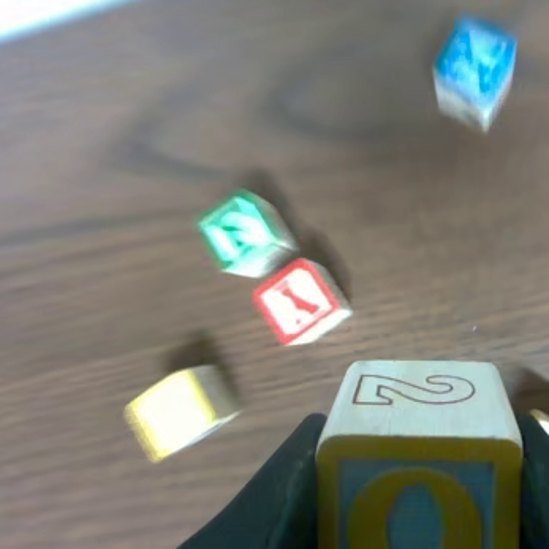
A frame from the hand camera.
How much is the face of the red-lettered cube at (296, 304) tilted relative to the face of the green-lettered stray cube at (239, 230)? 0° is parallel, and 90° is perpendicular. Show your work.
Normal (right, down, forward): x=-0.37, y=-0.04, z=-0.93
Other normal: x=-0.37, y=-0.04, z=-0.93
Result: 1°
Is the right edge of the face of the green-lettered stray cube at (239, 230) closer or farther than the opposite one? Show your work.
Normal (right, down, forward): x=-0.37, y=-0.04, z=-0.93
Result: Closer
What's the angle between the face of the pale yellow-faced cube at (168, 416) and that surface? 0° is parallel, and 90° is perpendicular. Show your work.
Normal (right, down, forward): x=-0.34, y=-0.06, z=-0.94
Other normal: x=-0.37, y=-0.04, z=-0.93
Result: 3°
